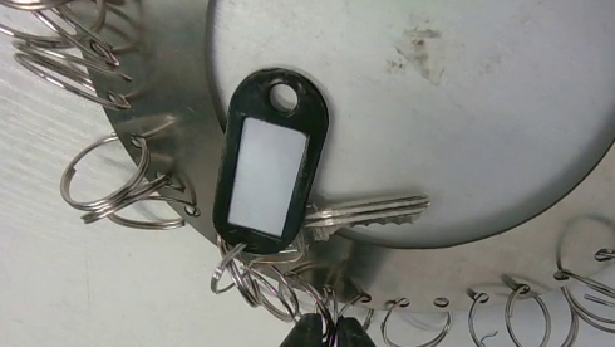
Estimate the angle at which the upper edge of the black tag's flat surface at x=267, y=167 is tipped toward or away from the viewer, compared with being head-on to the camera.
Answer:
toward by 30 degrees
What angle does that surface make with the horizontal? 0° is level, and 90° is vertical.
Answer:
9 degrees
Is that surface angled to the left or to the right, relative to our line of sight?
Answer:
left
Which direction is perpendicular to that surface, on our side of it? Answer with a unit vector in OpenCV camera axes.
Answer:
[-0.11, 0.50, -0.86]
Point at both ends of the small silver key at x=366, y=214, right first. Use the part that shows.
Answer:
x=430, y=205 and x=303, y=222
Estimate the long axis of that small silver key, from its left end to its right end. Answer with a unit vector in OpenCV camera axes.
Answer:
[0.96, -0.15, -0.24]
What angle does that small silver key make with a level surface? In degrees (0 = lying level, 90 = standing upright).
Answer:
4 degrees
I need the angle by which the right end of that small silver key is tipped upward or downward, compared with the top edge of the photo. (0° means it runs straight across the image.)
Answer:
up by 8 degrees
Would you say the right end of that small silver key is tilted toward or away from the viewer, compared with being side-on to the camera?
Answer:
toward
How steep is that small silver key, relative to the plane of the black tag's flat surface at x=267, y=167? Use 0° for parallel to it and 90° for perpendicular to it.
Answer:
1 degree
